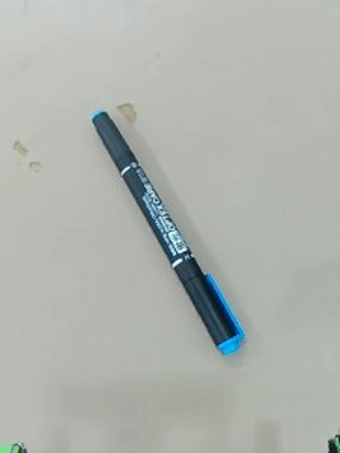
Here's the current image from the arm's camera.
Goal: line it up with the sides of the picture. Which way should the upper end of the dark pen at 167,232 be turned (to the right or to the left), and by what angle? Turn it 31° right.
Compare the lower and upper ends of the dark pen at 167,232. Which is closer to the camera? Lower.
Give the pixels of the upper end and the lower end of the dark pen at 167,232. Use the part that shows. 95,113 and 237,351
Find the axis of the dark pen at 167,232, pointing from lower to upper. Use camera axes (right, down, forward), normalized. x=-0.50, y=-0.83, z=0.26
